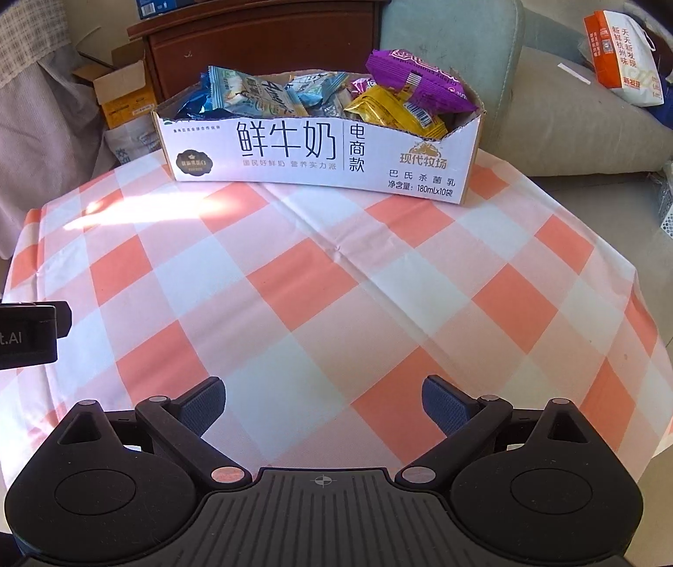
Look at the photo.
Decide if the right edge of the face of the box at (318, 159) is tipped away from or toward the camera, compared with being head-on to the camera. Toward.
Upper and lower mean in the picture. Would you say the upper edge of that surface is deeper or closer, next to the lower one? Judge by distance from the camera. Closer.
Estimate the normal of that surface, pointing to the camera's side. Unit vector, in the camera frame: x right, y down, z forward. [-0.19, 0.76, -0.62]
